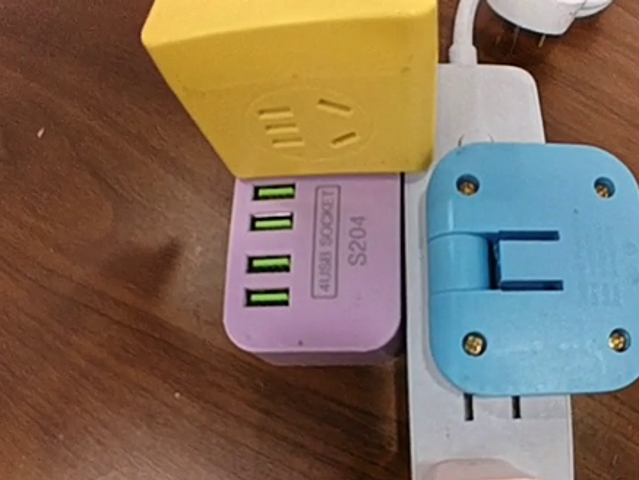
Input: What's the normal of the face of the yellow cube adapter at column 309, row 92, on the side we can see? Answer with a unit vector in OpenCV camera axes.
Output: [-0.05, 0.93, -0.37]
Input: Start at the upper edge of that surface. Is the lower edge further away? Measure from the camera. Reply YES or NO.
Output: YES
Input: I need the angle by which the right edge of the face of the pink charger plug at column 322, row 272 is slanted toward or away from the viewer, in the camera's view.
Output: toward the viewer by 10°
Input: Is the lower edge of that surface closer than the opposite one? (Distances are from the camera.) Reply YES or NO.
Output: YES
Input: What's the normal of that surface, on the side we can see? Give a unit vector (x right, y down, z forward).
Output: [-0.18, -0.32, -0.93]
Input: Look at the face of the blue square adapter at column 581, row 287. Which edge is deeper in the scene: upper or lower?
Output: the upper edge
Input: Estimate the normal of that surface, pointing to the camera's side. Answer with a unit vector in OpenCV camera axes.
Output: [-0.23, -0.31, -0.92]
